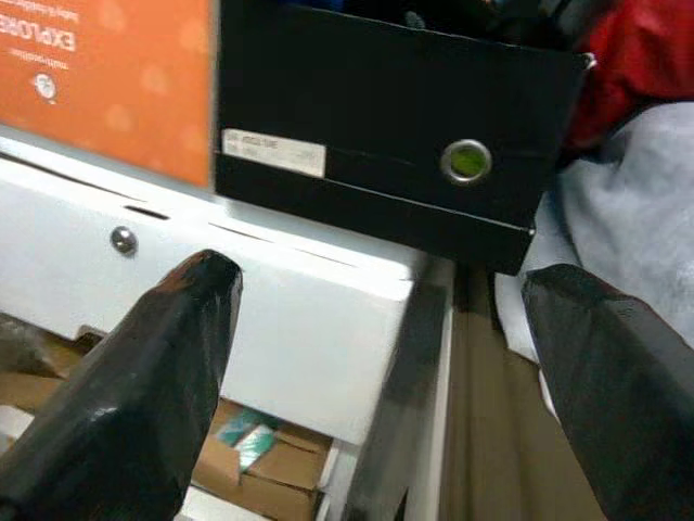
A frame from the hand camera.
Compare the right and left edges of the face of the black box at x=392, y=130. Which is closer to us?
right
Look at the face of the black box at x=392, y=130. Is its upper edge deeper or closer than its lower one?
closer
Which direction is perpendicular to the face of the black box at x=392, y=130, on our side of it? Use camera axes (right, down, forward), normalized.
(-0.32, 0.48, -0.81)
